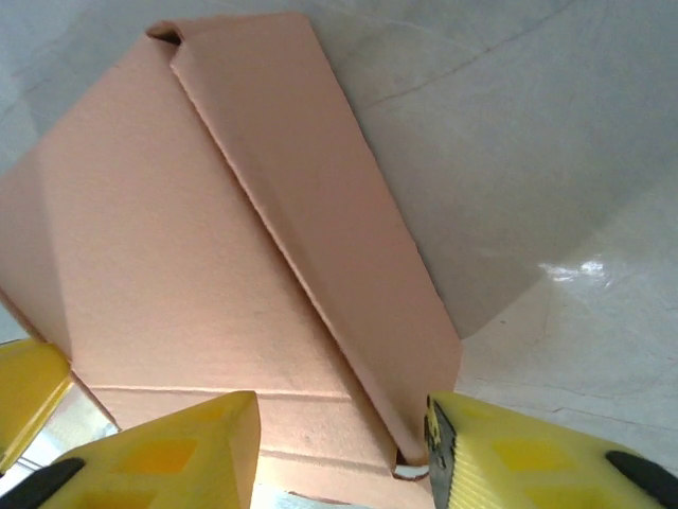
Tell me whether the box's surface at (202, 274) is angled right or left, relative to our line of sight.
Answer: left
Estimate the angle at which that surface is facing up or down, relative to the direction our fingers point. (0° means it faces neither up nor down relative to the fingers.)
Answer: down by 9 degrees
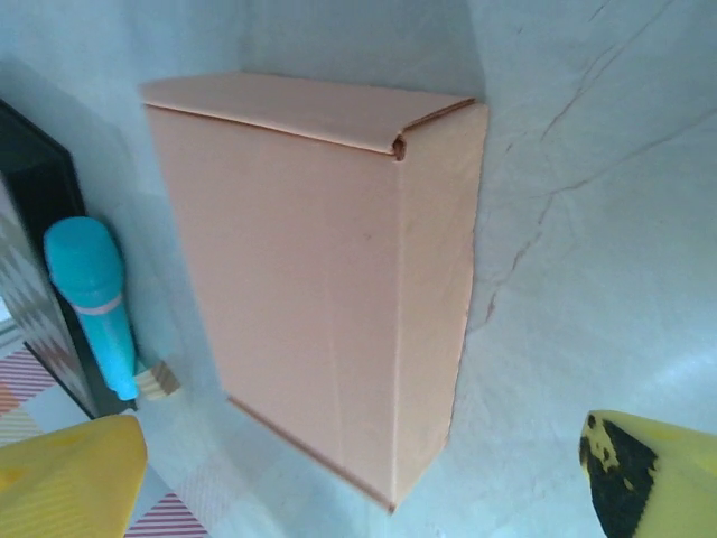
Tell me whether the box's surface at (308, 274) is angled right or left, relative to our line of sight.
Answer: left
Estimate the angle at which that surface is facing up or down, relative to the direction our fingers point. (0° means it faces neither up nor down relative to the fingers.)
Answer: down by 7 degrees
